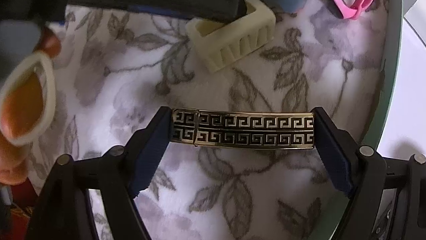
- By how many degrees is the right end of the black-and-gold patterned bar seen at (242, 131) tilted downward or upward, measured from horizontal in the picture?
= 3° downward
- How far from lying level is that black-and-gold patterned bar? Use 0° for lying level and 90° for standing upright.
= 3°
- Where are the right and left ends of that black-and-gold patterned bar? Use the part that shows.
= (315, 131) and (169, 124)
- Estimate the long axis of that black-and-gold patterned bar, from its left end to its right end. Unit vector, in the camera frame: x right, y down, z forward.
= (0.98, 0.07, -0.20)
